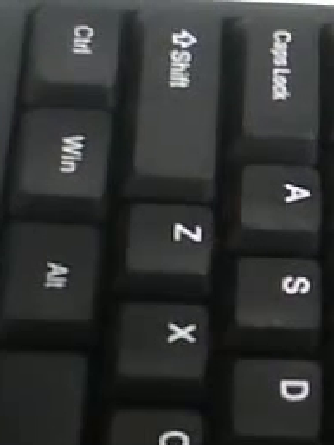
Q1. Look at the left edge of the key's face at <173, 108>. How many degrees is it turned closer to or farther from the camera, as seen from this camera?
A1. Farther from the camera by 2°

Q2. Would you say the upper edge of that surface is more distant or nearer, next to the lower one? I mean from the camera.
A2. More distant

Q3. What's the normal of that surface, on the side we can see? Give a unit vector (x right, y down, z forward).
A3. (-0.04, -0.51, -0.86)

